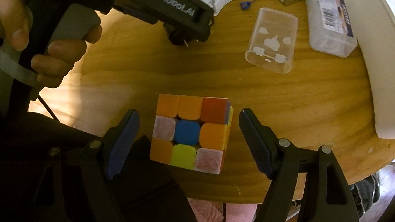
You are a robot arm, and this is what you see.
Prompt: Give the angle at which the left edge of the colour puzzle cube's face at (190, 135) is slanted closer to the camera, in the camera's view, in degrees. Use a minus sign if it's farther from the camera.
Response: -20

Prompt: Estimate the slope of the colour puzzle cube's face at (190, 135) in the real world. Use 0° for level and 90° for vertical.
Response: 4°

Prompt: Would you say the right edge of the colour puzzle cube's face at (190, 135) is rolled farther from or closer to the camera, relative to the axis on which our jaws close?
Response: closer

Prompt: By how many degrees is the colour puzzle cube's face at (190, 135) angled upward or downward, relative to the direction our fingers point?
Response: 35° up

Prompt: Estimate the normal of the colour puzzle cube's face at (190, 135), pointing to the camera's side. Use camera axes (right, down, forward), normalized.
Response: (-0.30, -0.08, -0.95)

